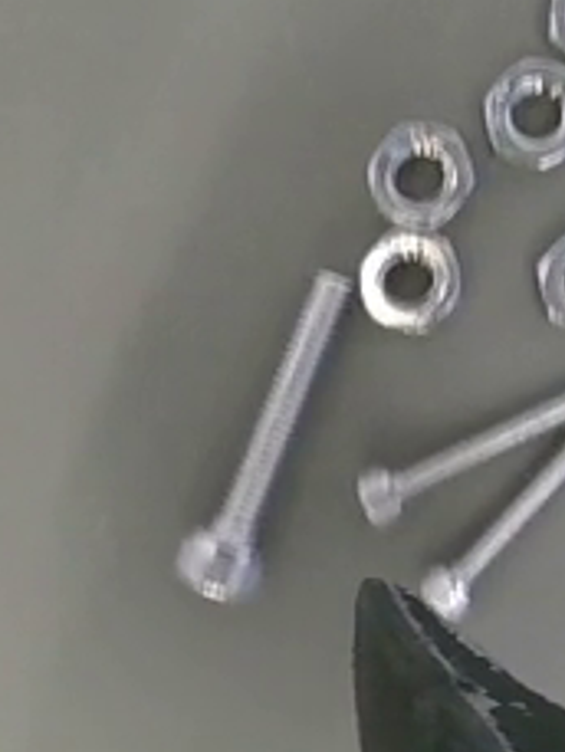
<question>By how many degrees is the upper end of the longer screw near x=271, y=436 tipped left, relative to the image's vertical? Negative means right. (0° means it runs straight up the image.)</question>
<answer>-22</answer>
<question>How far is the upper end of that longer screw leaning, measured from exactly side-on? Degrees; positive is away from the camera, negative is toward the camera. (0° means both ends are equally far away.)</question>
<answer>-11</answer>
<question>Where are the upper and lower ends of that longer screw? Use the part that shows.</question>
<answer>x=337, y=273 and x=205, y=598</answer>
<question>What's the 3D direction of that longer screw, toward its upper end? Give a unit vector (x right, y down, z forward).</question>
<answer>x=0.37, y=-0.92, z=-0.14</answer>
